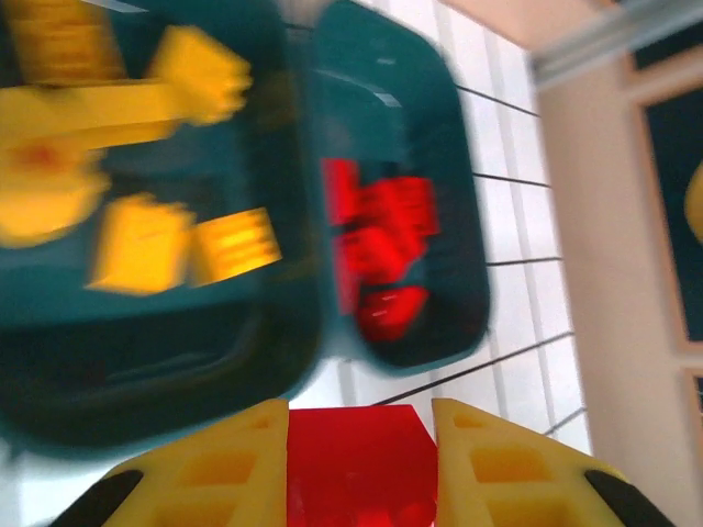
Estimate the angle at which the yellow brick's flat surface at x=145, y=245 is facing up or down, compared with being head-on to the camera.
9° up
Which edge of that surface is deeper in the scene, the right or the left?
right
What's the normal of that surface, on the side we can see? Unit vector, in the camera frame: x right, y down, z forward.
x=0.65, y=-0.12, z=-0.75
